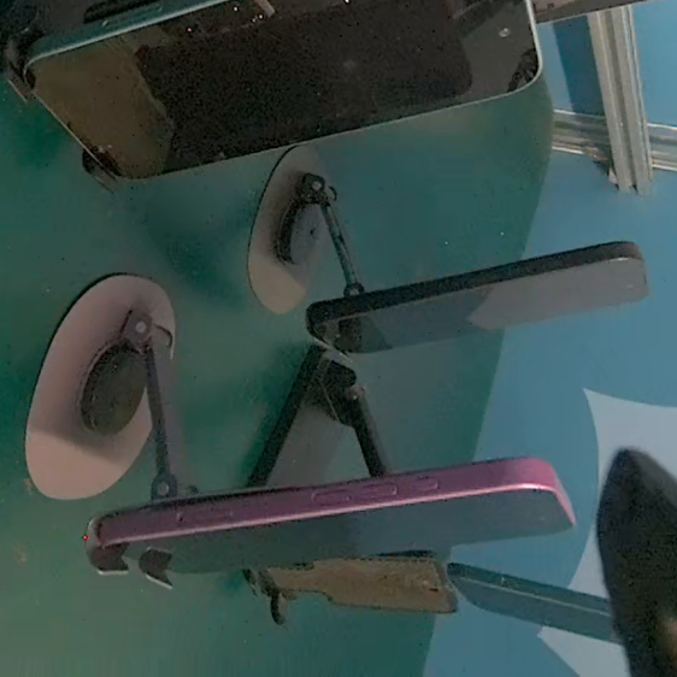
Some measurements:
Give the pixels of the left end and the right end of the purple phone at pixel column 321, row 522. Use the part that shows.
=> column 86, row 549 and column 567, row 494
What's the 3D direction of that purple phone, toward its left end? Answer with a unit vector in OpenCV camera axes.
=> (-0.96, 0.18, 0.21)
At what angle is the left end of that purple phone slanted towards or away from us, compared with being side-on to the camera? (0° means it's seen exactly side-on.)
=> away from us by 16 degrees
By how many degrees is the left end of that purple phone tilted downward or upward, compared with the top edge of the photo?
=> downward by 6 degrees
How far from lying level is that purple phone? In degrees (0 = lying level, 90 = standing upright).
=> 62 degrees
